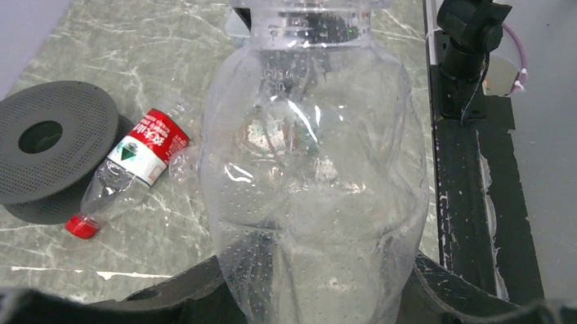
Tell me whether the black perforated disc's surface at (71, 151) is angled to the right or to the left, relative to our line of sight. left
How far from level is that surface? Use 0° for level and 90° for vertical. 1 degree
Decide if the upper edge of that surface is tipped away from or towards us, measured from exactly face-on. away
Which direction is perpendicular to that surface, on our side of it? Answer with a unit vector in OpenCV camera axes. (-0.15, -0.54, -0.83)
